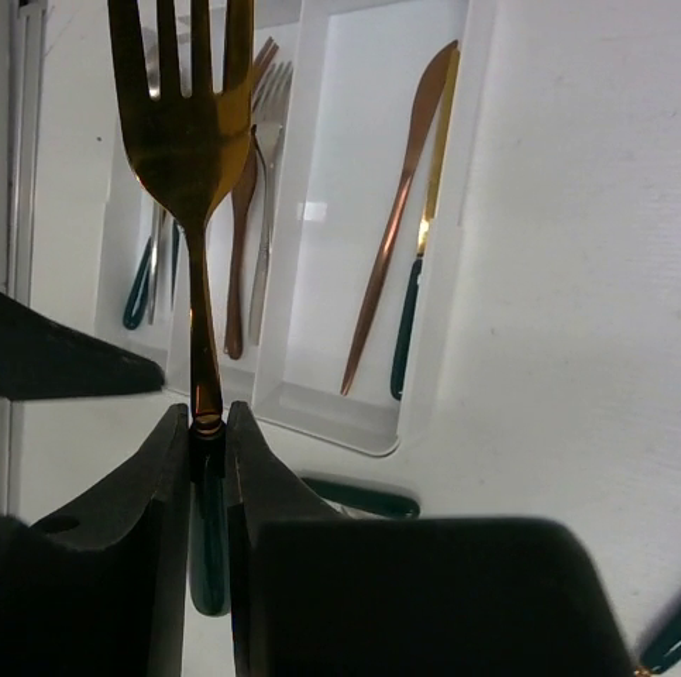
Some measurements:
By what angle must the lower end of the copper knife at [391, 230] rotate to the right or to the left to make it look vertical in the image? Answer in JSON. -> {"turn": "right", "degrees": 16}
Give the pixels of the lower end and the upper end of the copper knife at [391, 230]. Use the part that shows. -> [344, 394] and [445, 39]
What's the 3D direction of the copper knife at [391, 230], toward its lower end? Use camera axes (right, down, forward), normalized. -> x=-0.26, y=0.95, z=0.15
